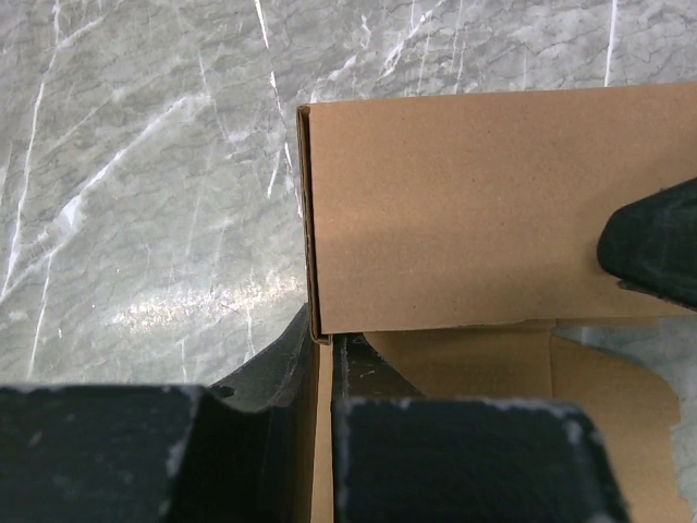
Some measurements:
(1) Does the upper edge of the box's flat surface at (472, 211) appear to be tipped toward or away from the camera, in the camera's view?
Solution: away
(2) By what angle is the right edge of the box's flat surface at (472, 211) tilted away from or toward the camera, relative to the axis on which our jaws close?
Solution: 2° toward
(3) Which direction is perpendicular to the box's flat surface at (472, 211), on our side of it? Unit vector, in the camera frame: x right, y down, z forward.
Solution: x=-0.03, y=-0.13, z=-0.99
